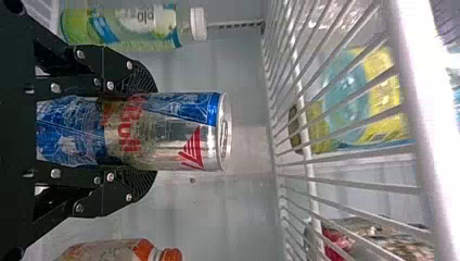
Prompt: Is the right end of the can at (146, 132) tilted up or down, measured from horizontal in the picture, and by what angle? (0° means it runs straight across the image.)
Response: Up by 2 degrees.

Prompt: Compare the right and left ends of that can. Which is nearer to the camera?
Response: Right.

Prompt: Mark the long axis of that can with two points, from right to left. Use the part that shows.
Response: (231, 130) and (36, 135)

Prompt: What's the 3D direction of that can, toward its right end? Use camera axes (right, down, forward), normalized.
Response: x=0.99, y=-0.03, z=-0.14

